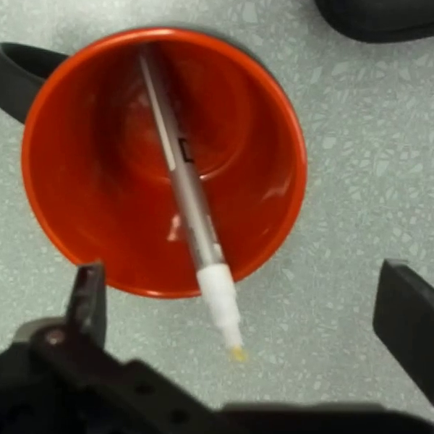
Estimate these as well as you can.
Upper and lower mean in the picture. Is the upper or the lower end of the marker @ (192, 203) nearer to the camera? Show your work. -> Ends: lower (239, 361); upper (144, 45)
Axis, upper to lower (right, down, forward): [0.27, 0.85, -0.45]
Result: Lower
